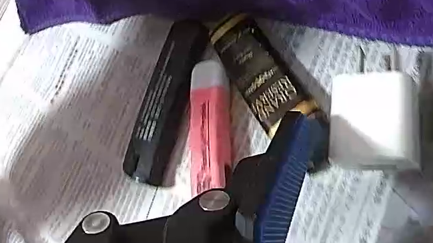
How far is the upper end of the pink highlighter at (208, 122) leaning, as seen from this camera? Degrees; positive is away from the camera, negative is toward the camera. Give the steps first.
Ends: upper (210, 48); lower (210, 195)
Axis, lower to upper (right, down, forward): (0.01, -0.94, 0.33)
Result: 20

